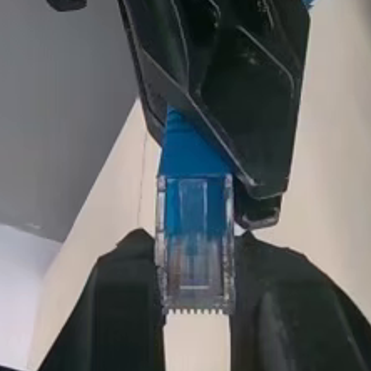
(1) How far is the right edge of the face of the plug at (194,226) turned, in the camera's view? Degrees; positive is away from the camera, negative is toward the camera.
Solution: 7
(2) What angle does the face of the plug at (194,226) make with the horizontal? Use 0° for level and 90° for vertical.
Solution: 72°
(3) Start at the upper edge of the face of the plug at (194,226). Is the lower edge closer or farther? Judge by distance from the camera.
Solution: closer
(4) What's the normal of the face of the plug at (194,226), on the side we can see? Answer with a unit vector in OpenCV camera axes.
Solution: x=0.11, y=-0.40, z=-0.91
